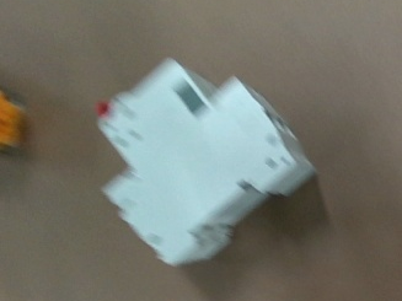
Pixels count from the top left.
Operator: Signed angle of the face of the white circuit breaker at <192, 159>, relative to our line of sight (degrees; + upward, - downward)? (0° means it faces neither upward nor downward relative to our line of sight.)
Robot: 6
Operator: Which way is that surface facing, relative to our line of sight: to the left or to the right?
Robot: left
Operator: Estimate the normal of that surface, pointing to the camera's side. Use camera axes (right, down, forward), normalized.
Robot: (-0.44, -0.12, -0.89)
